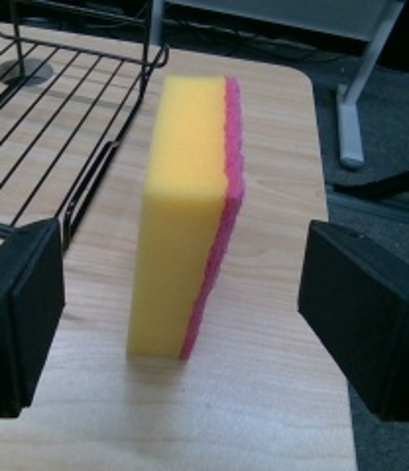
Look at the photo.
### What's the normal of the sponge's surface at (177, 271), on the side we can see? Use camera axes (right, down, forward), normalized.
[-0.04, 0.75, -0.66]

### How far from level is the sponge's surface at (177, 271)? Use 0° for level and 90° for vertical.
90 degrees

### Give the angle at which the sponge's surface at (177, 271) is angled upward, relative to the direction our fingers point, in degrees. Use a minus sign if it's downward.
-32

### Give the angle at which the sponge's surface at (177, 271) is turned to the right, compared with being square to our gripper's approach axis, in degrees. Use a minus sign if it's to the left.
-8

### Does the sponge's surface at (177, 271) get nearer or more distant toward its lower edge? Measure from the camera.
more distant

